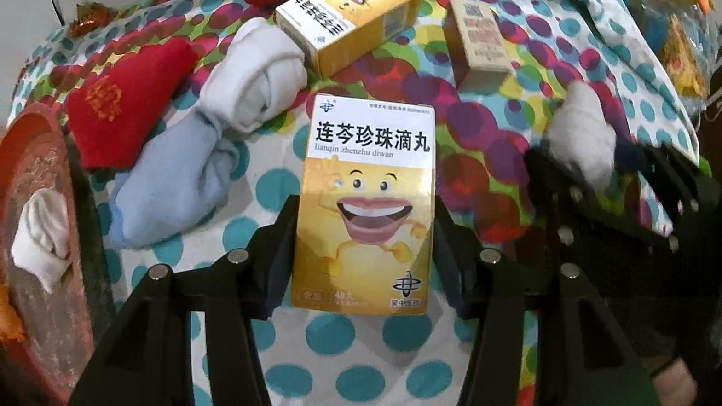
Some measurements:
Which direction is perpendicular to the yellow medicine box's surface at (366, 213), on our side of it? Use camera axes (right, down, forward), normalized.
[0.09, -0.08, -0.99]
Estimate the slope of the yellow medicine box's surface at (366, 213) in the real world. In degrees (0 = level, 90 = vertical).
7°
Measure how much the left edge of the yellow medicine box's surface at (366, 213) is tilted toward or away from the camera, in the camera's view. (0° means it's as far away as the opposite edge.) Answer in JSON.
{"direction": "toward", "degrees": 6}
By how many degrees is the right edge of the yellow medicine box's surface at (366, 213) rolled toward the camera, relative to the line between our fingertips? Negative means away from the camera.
-5
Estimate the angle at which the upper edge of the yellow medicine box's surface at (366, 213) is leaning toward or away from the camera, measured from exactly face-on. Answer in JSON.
{"direction": "away", "degrees": 3}
